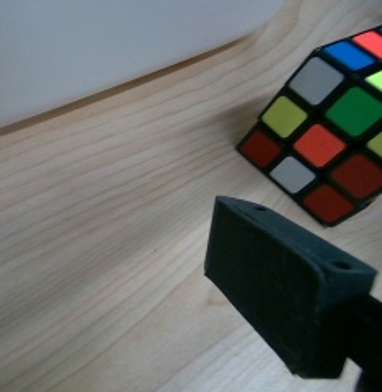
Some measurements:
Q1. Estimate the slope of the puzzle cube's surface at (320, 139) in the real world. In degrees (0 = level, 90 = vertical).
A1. 89°

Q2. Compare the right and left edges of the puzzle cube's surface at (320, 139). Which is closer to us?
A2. The right edge

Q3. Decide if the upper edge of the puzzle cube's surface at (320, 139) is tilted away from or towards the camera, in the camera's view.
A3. Towards the camera

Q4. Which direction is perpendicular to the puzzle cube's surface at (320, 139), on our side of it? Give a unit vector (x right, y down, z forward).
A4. [-0.62, 0.39, -0.68]

